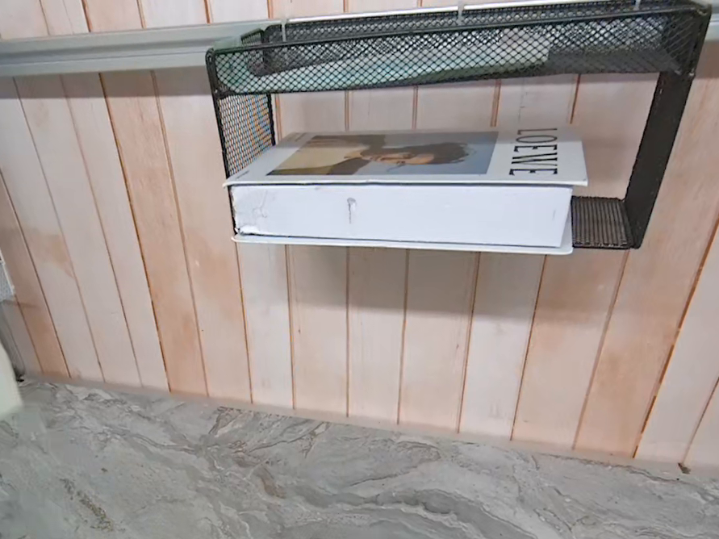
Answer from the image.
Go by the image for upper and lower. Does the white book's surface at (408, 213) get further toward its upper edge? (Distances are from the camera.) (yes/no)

no

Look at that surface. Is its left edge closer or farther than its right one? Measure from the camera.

farther

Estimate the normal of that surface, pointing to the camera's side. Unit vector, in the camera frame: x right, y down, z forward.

(-0.23, 0.35, -0.91)

